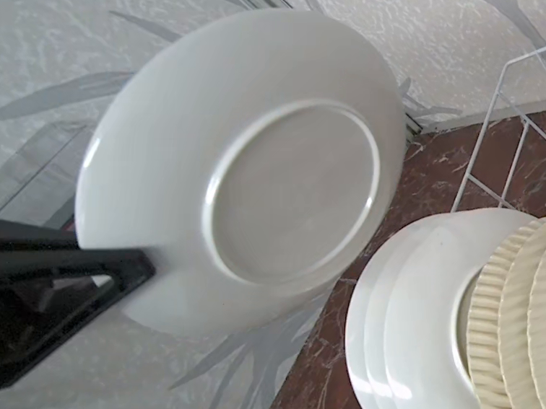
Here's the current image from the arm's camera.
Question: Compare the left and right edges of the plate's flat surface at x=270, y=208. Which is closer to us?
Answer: Left

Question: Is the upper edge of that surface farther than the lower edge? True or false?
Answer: False

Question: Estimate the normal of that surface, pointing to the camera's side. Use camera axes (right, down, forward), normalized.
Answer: [0.52, 0.44, -0.73]

